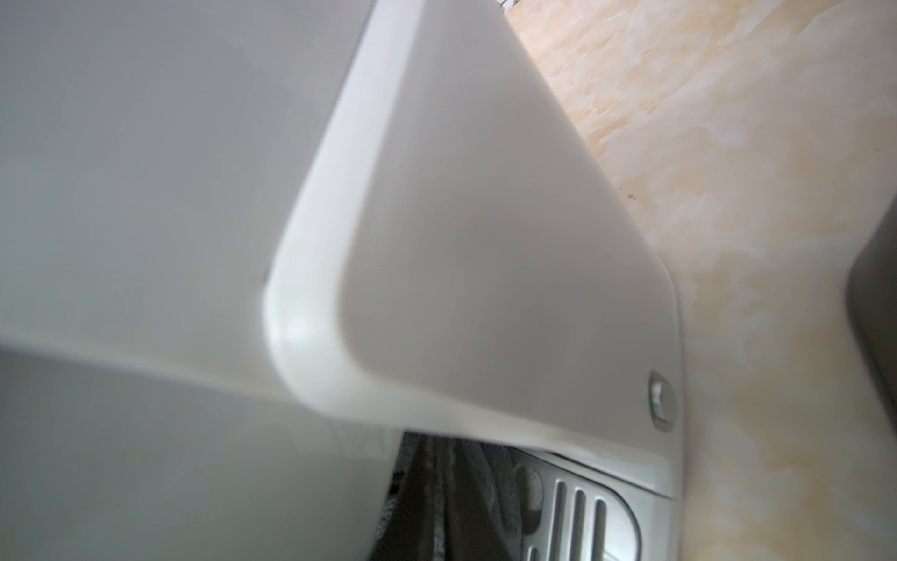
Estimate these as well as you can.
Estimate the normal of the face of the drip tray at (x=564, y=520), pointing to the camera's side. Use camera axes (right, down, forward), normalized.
x=-0.63, y=-0.36, z=-0.69
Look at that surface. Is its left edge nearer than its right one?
No
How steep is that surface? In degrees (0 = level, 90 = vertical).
1°
